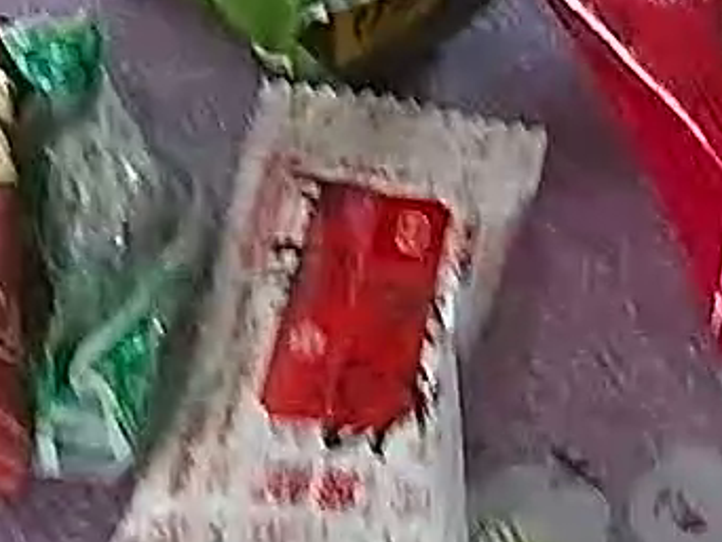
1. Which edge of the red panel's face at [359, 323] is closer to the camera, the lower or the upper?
the lower edge
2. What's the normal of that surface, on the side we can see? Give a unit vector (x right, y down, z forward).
(0.01, -0.63, -0.77)
